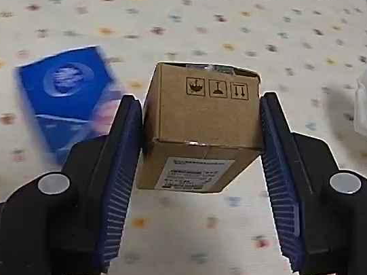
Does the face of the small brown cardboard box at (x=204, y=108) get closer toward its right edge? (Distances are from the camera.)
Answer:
No.
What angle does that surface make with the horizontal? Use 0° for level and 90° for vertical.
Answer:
14 degrees.
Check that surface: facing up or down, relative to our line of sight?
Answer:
Up.
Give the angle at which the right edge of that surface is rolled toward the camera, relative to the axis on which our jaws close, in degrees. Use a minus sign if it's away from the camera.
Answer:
-12
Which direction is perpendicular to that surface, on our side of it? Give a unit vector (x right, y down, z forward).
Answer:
x=0.19, y=-0.30, z=-0.94
